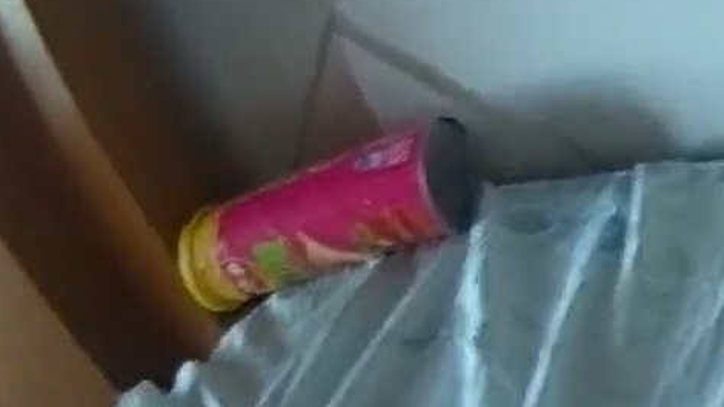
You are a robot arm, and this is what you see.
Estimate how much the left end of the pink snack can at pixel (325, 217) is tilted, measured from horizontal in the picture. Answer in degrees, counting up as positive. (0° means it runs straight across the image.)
-21

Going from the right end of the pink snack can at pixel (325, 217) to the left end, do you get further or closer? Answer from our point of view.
Further.

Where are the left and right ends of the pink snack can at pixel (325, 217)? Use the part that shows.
(181, 279) and (474, 164)

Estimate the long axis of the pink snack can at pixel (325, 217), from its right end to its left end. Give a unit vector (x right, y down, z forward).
x=-0.79, y=0.24, z=0.56

